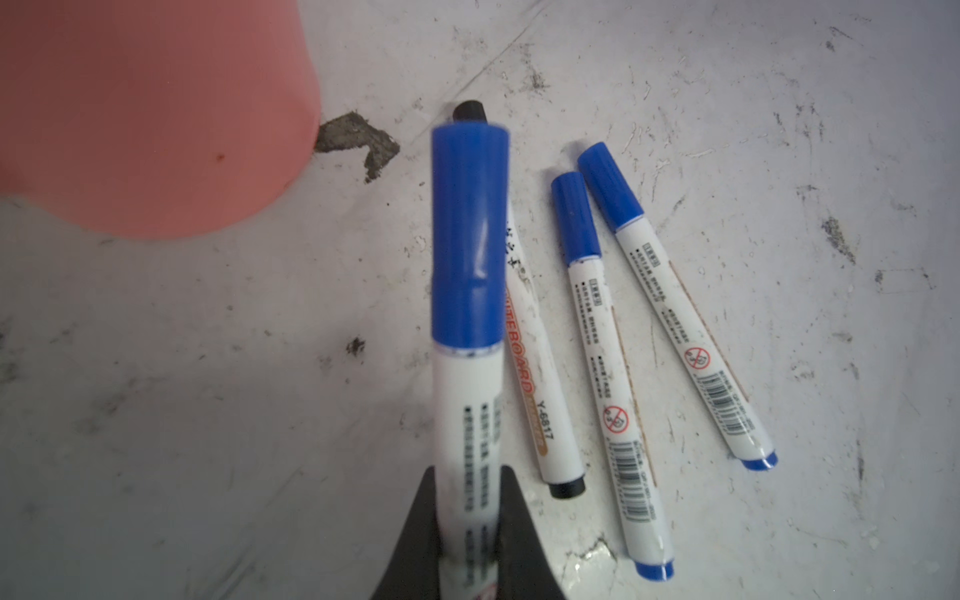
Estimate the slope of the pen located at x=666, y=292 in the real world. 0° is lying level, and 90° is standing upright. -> 1°
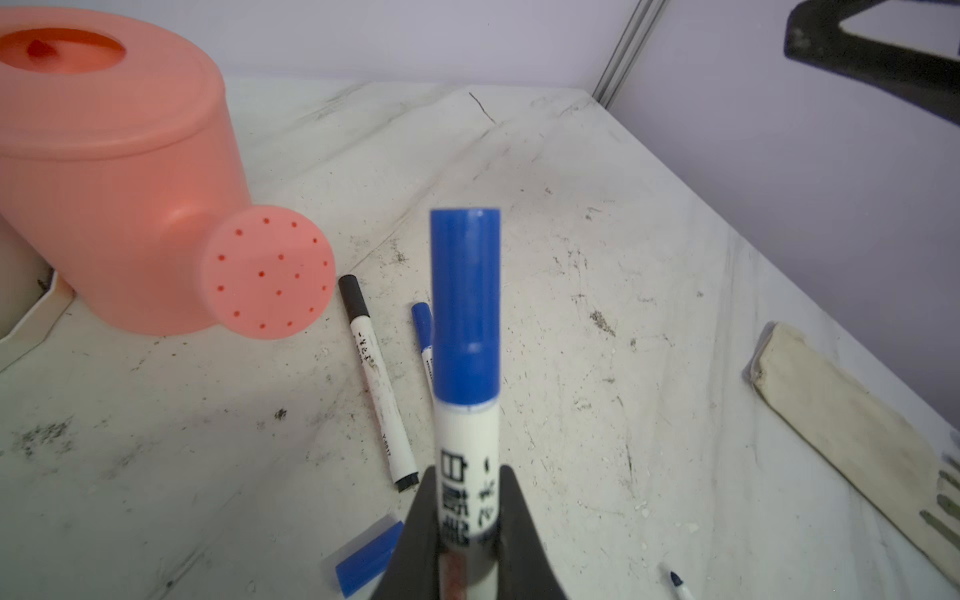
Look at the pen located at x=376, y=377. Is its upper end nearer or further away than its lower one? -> Further away
